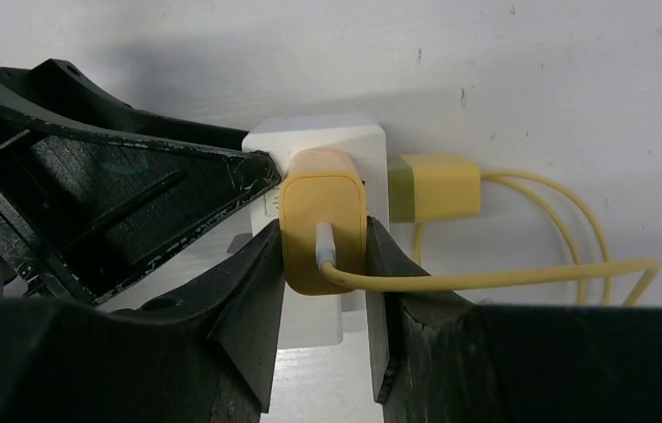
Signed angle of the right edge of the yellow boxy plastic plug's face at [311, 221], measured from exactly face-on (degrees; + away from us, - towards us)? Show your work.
Normal (right, down, forward): x=0.04, y=0.22, z=-0.97
Result: 0
